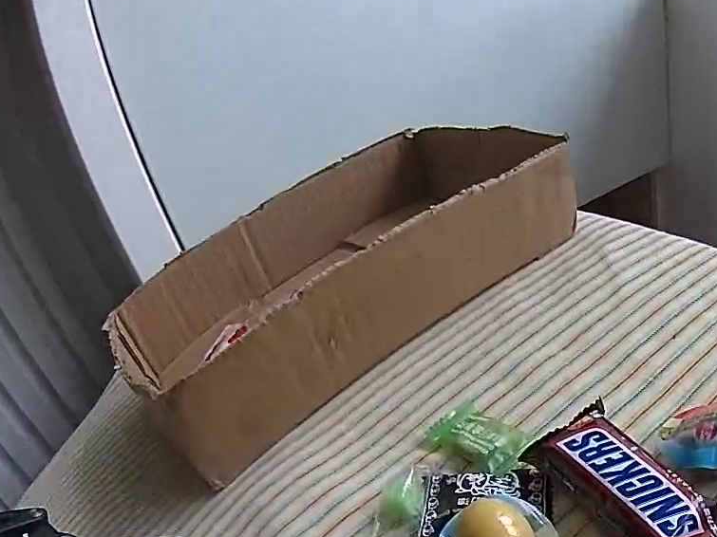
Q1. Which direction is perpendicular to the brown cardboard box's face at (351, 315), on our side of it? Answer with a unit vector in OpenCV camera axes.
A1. [0.53, 0.32, -0.78]

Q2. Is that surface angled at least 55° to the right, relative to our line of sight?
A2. no

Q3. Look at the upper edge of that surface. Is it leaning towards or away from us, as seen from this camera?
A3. towards

